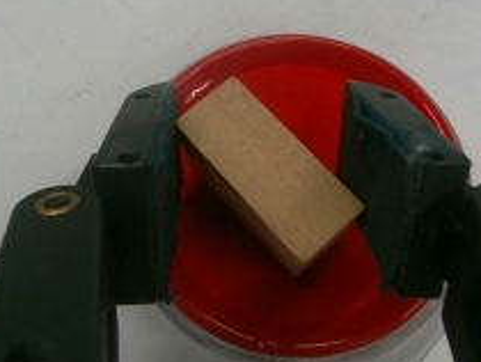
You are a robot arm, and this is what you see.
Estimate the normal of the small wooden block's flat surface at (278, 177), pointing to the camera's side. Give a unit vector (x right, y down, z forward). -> x=-0.01, y=-0.32, z=-0.95
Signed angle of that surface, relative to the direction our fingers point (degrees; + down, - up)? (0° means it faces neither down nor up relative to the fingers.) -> -39
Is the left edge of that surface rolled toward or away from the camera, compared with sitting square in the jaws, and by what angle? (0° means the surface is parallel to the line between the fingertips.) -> away by 1 degree
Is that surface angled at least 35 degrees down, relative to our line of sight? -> nope
